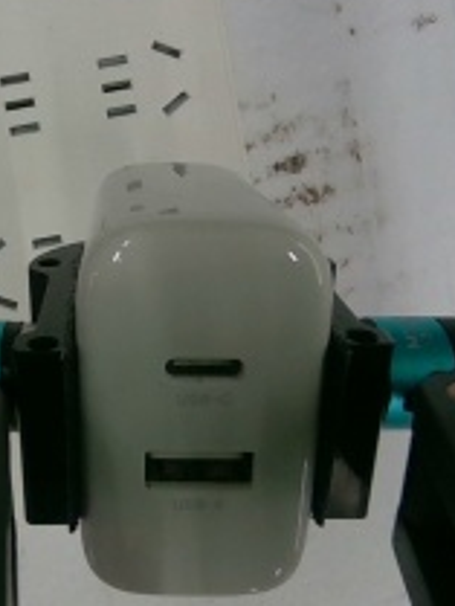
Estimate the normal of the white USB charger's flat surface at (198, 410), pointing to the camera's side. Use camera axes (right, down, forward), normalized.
(0.18, 0.31, -0.93)
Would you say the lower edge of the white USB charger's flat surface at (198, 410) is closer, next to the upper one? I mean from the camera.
no
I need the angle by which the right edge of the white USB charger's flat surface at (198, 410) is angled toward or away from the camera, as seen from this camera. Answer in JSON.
{"direction": "away", "degrees": 8}
